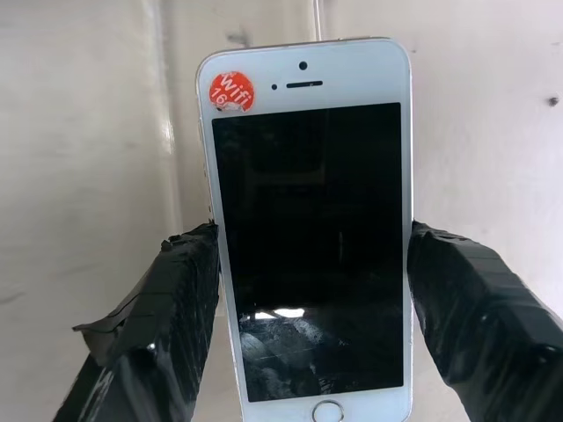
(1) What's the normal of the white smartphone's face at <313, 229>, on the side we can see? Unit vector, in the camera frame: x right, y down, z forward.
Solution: x=0.03, y=0.14, z=-0.99
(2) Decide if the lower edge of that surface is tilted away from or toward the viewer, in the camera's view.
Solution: away
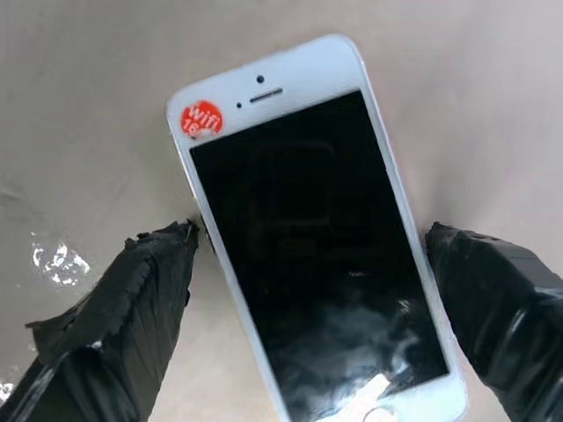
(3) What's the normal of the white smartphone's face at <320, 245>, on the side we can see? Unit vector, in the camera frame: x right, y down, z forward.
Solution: x=0.02, y=0.02, z=-1.00
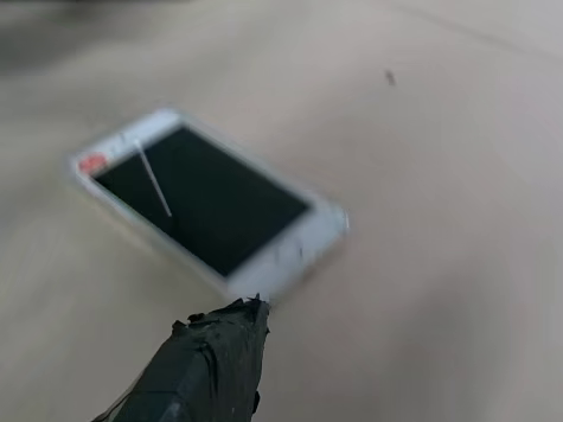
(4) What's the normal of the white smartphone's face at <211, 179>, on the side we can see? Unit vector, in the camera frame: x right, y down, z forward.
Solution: x=-0.13, y=-0.67, z=-0.73
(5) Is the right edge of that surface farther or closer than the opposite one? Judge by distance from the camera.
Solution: closer
